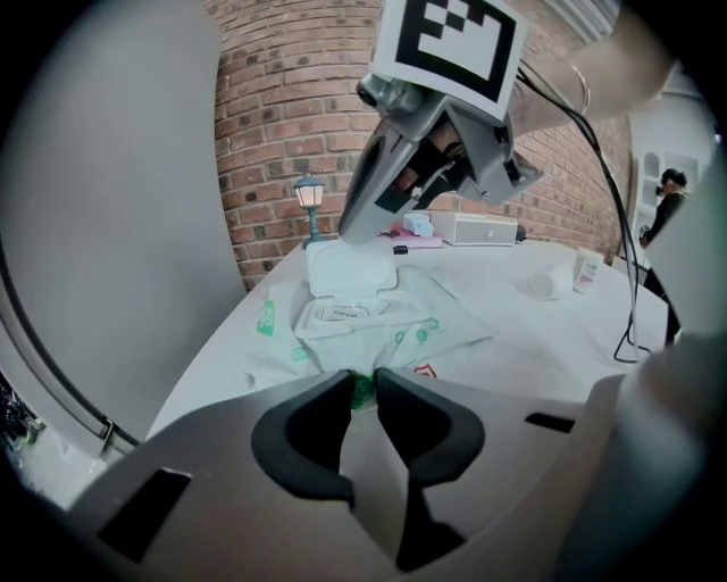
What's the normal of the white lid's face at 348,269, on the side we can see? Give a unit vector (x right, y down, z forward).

[0.01, 0.12, -0.99]

